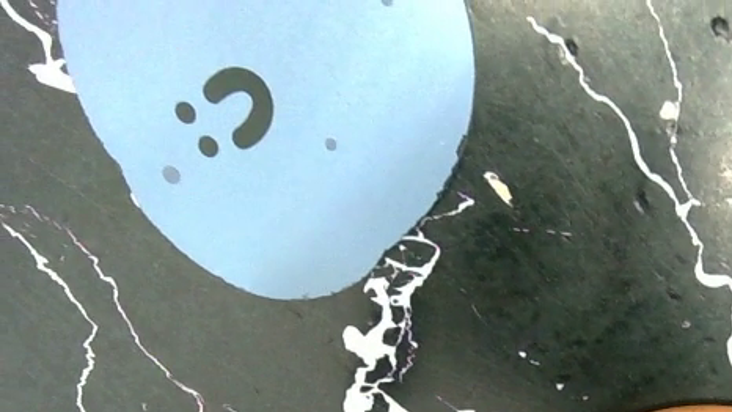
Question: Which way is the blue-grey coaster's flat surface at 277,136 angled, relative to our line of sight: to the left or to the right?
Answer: left

